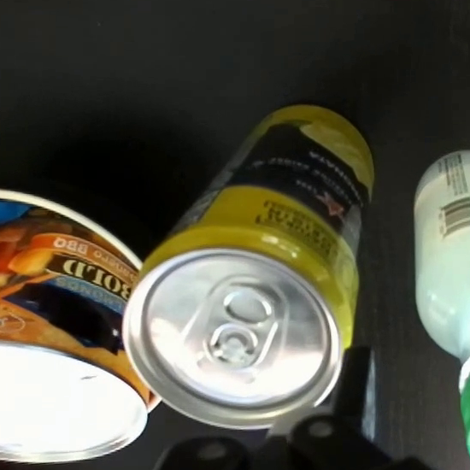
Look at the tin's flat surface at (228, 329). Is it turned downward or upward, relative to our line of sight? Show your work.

Normal (right, down, forward): (-0.16, 0.37, -0.92)
Result: downward

